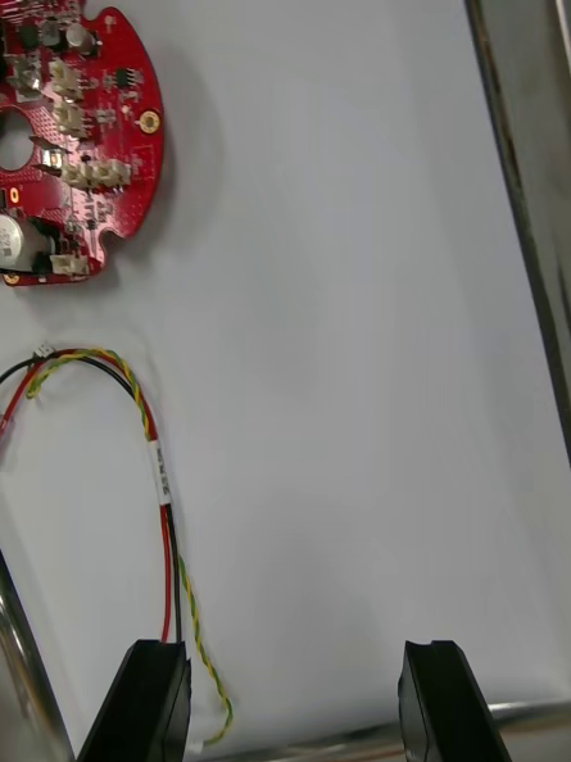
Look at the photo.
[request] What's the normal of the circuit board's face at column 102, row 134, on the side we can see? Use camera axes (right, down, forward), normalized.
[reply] x=-0.22, y=0.12, z=-0.97
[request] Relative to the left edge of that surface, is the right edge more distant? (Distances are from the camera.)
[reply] nope
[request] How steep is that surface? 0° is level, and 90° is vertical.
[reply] 7 deg
